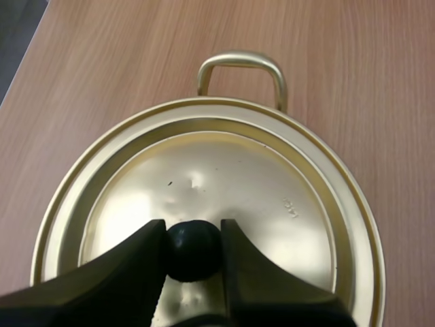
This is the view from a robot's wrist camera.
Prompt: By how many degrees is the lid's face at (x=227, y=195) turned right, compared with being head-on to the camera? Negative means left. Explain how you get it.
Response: Normal (right, down, forward): (-0.13, -0.25, -0.96)
Result: -5

